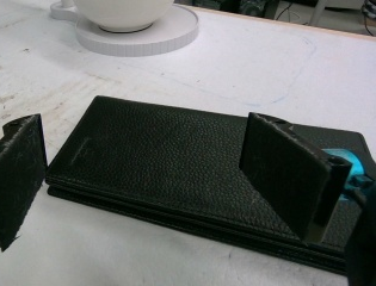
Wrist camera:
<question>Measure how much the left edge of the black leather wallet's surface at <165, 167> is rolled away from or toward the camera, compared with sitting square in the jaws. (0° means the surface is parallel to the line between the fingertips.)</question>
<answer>5° away from the camera</answer>
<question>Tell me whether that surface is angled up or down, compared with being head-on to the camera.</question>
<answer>Up</answer>
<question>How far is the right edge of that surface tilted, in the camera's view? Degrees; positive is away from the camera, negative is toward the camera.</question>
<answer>3</answer>
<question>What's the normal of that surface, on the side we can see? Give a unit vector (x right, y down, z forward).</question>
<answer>(0.10, -0.68, -0.72)</answer>
